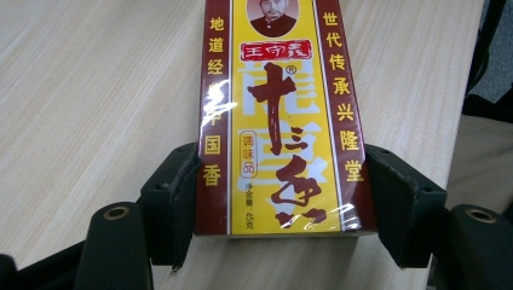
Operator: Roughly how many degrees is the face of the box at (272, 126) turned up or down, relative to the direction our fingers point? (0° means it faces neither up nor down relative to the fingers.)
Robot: 38° up
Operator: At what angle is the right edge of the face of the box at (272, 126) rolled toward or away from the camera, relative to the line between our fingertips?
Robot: 2° toward the camera
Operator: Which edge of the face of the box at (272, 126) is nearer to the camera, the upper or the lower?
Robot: The lower edge
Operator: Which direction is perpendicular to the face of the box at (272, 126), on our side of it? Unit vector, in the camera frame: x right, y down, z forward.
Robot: x=-0.03, y=-0.35, z=-0.94
